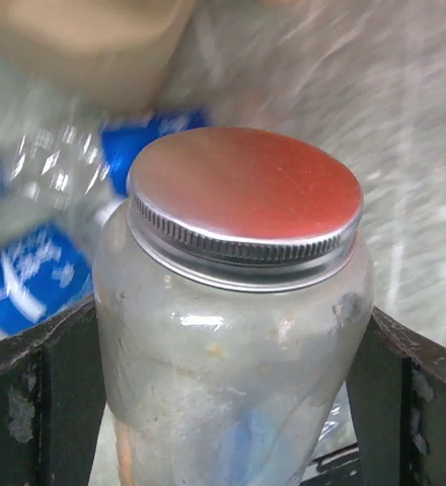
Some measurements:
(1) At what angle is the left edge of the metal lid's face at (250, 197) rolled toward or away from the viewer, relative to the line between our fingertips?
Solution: 6 deg toward the viewer
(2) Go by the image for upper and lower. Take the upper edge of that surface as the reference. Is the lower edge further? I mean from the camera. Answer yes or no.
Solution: no
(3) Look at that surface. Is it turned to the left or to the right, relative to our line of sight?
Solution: to the right
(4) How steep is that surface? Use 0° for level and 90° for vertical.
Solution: 49 deg
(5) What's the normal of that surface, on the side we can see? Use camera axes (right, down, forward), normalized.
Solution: (0.08, -0.79, -0.61)
